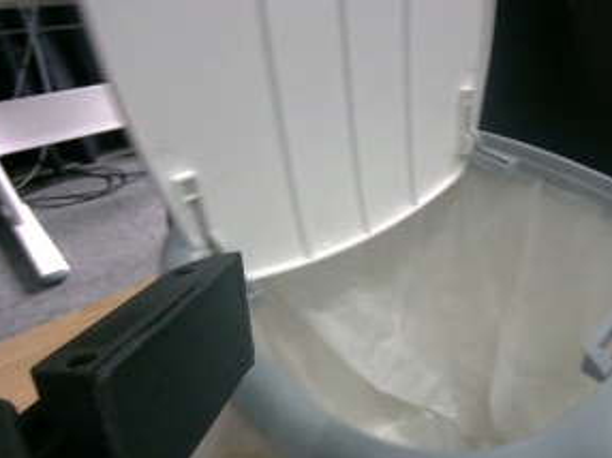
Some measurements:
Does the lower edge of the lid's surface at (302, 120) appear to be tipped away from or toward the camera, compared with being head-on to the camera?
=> Away from the camera
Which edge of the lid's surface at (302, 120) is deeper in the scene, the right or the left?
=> The right edge
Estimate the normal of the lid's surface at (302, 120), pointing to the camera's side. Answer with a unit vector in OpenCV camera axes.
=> (0.56, 0.34, -0.76)
